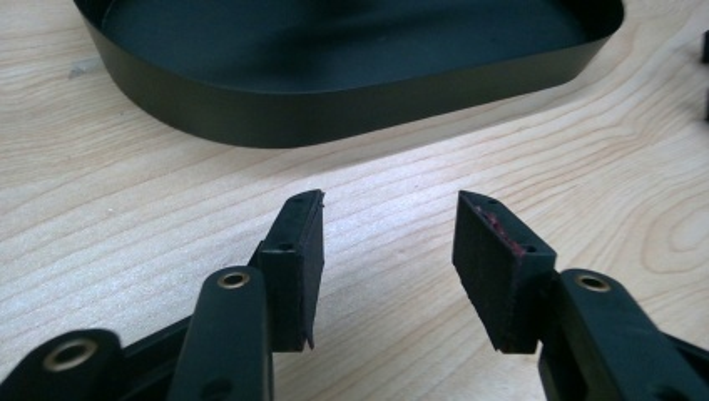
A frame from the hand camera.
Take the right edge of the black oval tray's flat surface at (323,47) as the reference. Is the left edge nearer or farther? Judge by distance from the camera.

Nearer.

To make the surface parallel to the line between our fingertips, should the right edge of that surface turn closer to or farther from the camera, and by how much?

Turn it 11 degrees closer to the camera.

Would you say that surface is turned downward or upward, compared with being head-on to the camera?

Upward.

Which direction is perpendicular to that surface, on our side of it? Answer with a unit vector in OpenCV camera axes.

(0.18, -0.52, -0.84)

